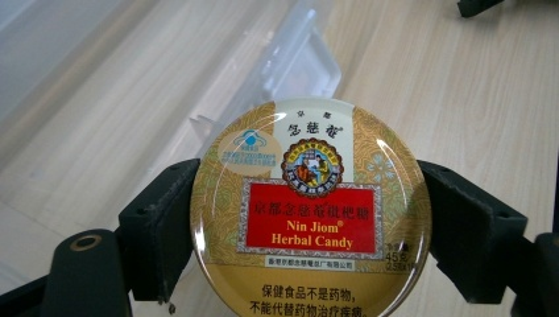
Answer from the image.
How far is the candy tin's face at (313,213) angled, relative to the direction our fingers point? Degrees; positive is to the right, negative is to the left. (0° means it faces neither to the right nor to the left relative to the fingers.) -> 0
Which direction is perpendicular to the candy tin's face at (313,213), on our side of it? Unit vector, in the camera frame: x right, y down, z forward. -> (-0.01, -0.22, -0.97)
